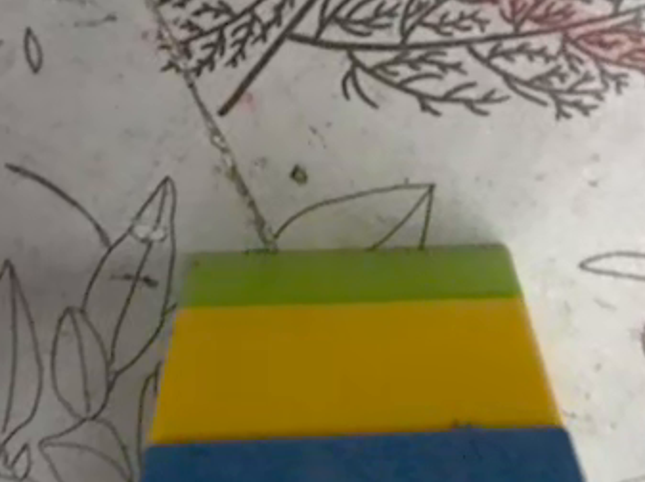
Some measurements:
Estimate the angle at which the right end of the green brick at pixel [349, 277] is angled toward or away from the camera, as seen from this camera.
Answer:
0°.
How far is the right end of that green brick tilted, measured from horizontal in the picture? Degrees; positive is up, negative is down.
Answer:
2
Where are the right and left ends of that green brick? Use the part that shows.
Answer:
[518, 272] and [180, 281]
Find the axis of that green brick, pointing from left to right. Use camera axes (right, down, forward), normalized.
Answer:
(1.00, -0.02, -0.02)
